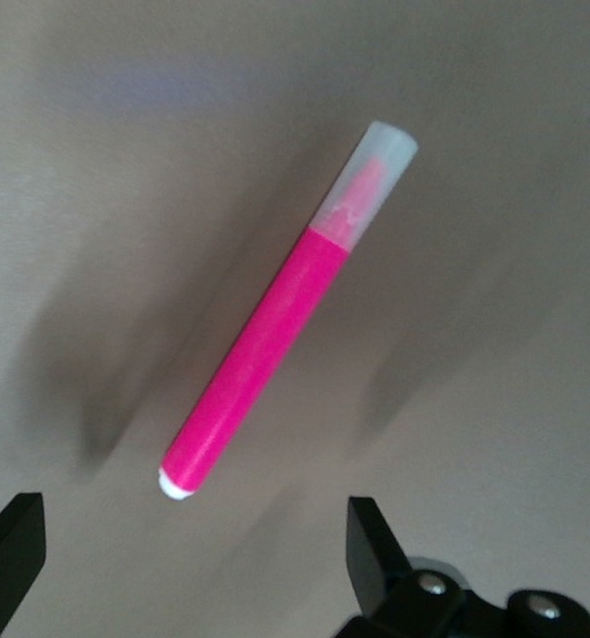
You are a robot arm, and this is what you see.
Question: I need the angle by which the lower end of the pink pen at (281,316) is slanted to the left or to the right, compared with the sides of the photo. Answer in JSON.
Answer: {"direction": "left", "degrees": 33}

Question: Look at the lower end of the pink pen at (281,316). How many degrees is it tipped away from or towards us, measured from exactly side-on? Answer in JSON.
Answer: {"direction": "away", "degrees": 7}

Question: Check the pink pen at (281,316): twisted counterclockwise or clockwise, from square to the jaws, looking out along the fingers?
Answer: CW

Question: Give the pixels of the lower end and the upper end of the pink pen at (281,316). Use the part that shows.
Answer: (166,494) and (400,129)

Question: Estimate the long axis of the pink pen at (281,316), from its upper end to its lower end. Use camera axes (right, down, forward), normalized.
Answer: (-0.54, 0.84, 0.10)

